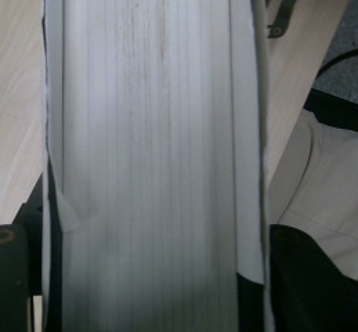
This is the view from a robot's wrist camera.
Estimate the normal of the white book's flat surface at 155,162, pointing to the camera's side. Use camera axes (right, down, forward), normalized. x=0.21, y=0.00, z=-0.98
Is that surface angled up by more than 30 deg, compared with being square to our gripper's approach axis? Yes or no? no
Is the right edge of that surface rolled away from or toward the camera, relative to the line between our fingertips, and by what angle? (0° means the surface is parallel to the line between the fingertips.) toward by 3 deg
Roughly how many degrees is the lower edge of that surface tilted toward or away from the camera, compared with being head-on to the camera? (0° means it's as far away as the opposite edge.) toward by 1 deg
